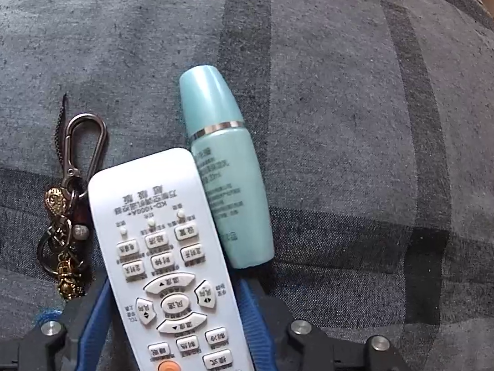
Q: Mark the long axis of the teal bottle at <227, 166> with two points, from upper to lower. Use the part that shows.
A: <195, 66> and <253, 267>
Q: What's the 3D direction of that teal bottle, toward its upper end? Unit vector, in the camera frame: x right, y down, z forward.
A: [-0.27, -0.96, 0.12]
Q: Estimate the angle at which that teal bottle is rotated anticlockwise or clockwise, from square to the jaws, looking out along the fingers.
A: 15 deg anticlockwise
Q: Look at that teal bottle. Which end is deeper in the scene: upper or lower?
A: The upper end
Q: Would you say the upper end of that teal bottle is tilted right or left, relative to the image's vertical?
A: Left
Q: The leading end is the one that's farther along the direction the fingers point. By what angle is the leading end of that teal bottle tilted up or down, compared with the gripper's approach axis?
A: 68 deg up
